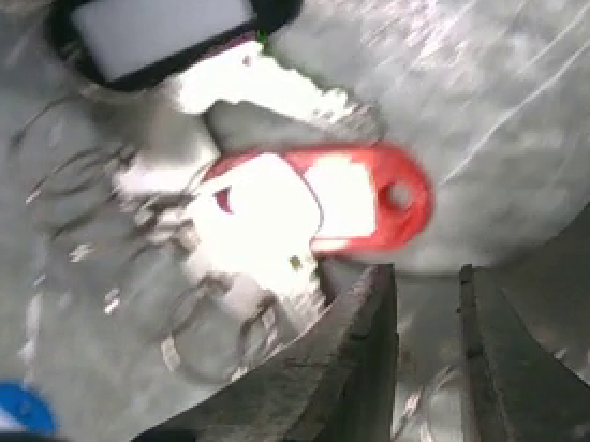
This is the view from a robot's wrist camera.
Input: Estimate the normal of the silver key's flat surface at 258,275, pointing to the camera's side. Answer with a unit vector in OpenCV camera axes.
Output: [-0.44, 0.56, -0.71]
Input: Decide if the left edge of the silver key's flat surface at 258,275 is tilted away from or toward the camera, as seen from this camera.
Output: Away from the camera
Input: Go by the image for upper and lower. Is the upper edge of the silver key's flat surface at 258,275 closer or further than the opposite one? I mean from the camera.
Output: Closer
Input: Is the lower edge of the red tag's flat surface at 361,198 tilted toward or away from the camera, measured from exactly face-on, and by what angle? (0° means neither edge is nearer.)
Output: Away from the camera by 18°
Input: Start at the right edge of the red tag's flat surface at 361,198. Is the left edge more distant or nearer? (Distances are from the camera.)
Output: More distant
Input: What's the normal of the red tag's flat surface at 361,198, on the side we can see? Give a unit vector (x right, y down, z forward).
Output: [-0.42, 0.31, -0.85]
